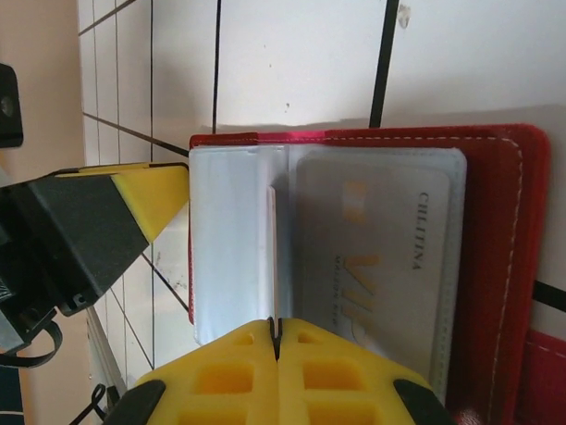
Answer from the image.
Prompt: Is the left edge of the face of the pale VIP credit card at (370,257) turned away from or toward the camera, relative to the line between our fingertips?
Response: Away.

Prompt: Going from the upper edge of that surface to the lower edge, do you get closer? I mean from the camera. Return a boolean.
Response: False

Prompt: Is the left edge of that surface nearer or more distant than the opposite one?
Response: More distant.

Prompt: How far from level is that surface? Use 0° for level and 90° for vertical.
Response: 1°.

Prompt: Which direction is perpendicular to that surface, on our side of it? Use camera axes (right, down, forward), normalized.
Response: x=-0.79, y=0.09, z=-0.61

